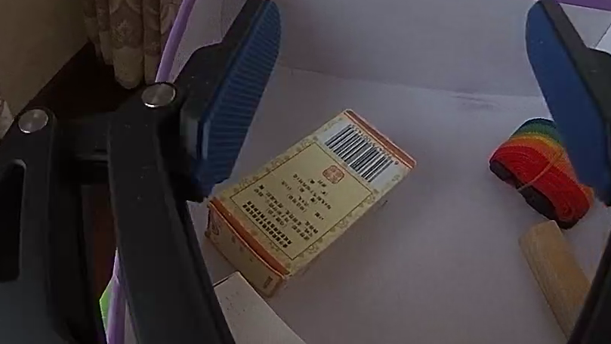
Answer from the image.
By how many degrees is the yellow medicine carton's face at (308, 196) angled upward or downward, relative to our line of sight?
25 degrees upward
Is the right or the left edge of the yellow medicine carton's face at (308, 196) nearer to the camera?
the left edge
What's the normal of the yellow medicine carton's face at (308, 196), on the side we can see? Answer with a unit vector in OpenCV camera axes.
[0.20, -0.46, -0.86]
